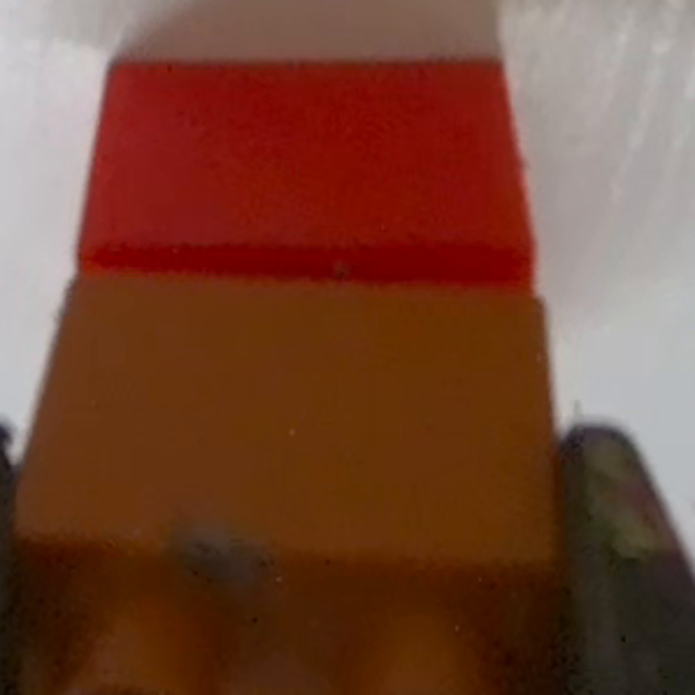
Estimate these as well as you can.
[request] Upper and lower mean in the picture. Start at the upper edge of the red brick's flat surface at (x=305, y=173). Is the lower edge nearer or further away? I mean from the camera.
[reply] Nearer
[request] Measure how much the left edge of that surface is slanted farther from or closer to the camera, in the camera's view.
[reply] Closer to the camera by 3 degrees
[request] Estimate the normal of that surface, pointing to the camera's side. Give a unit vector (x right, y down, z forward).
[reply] x=0.04, y=-0.76, z=-0.65
